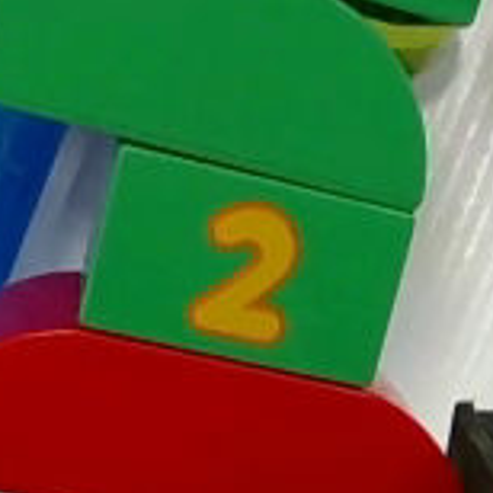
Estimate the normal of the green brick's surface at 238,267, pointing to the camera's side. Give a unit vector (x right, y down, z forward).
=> (0.11, 0.16, -0.98)
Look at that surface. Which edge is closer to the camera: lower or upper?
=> upper
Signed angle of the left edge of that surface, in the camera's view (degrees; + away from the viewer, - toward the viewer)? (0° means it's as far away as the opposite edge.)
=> -6
